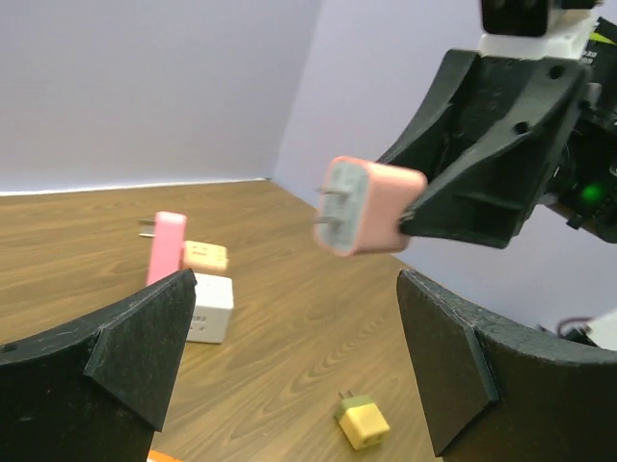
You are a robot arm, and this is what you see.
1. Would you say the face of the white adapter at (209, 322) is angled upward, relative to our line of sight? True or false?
false
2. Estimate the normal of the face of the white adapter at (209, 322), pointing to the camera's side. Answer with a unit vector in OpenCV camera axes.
[0.22, 0.47, -0.86]
